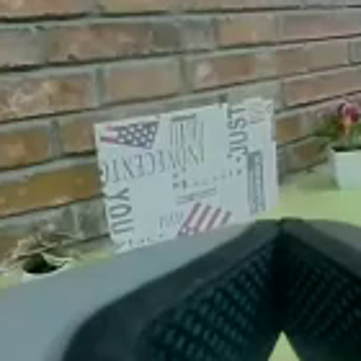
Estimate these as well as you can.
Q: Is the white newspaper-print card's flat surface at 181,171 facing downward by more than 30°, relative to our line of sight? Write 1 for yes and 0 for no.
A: 0
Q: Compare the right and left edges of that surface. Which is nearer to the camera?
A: The left edge.
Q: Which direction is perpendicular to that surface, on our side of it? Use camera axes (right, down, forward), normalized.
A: (0.35, 0.32, -0.88)
